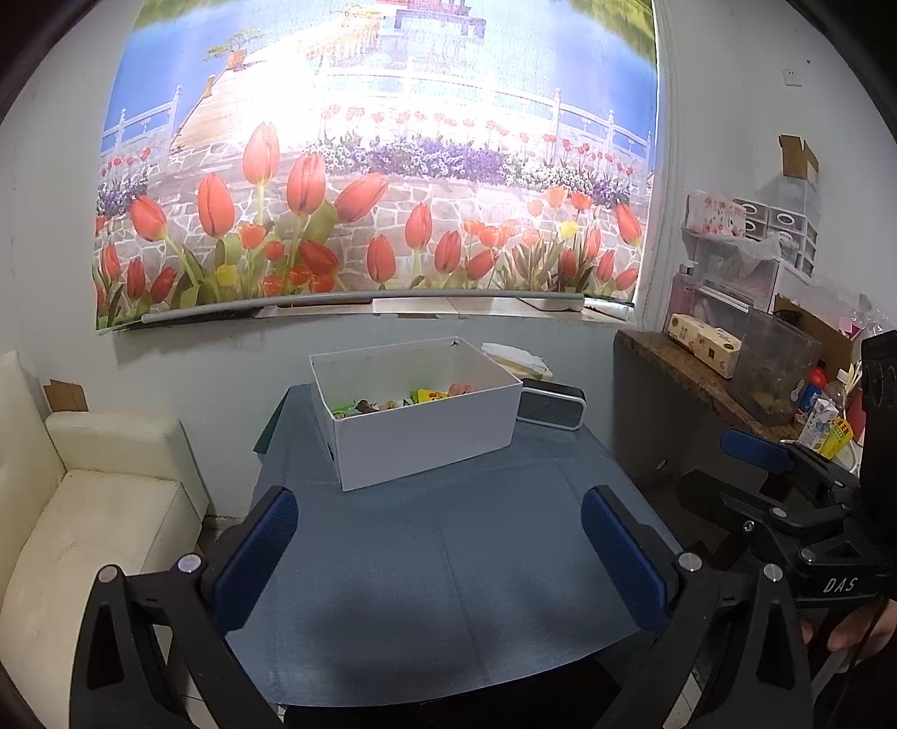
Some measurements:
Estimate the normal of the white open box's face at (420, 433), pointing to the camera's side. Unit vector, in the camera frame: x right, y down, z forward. (0.47, 0.40, -0.78)
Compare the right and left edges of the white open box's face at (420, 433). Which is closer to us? Left
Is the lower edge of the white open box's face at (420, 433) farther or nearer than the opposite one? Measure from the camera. Farther
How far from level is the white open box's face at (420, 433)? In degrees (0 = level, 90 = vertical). 89°
